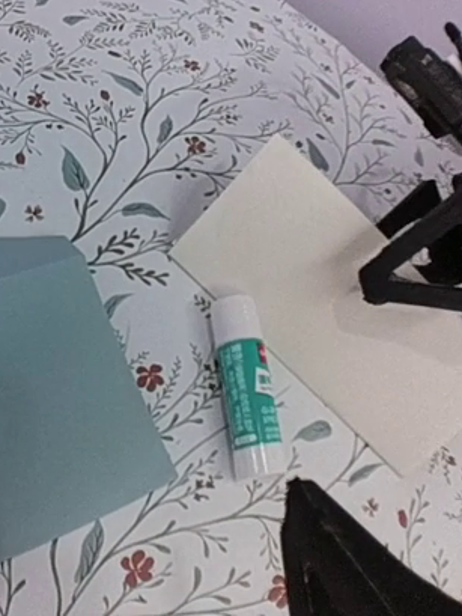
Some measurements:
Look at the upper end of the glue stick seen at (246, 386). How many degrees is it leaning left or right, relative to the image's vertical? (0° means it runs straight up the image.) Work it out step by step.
Ends: upper (226, 296); lower (264, 475)
Result: 12° left

